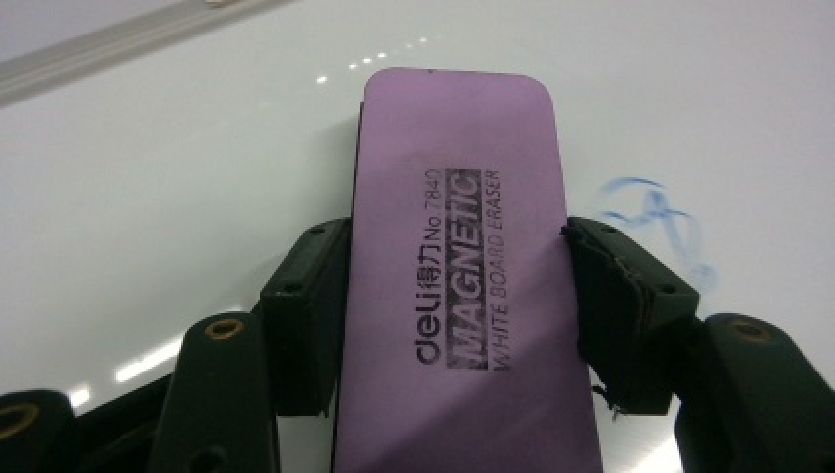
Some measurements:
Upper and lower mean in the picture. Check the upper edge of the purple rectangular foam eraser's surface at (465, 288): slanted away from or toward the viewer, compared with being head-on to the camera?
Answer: away
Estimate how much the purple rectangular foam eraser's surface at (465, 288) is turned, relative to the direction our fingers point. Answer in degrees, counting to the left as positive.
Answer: -5
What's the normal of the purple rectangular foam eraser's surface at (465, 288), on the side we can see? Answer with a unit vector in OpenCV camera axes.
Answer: (0.06, -0.38, -0.92)
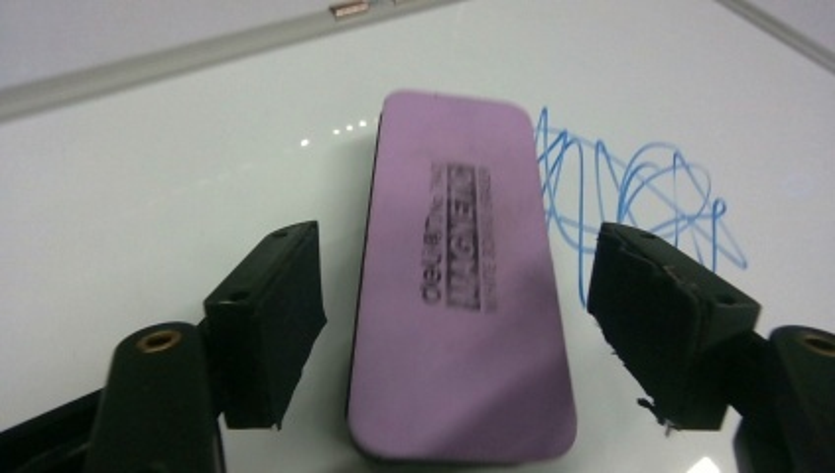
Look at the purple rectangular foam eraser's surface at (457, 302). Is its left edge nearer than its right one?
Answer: yes
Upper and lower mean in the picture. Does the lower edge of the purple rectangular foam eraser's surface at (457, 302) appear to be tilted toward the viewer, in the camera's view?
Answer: yes
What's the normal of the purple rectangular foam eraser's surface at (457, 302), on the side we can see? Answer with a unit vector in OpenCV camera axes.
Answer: (0.09, -0.49, -0.87)
